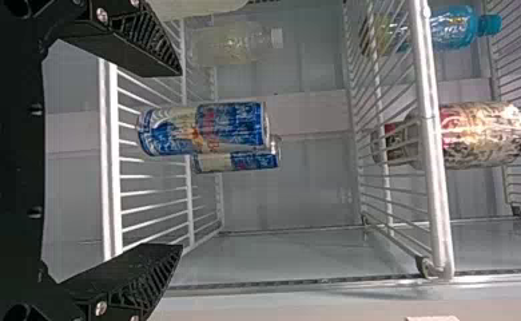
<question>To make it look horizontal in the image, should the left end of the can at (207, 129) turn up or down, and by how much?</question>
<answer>Turn it up by 3°.</answer>
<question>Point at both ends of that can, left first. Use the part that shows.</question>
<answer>(138, 133) and (269, 125)</answer>
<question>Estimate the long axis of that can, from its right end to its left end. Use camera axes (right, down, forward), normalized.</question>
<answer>x=-1.00, y=0.06, z=0.06</answer>
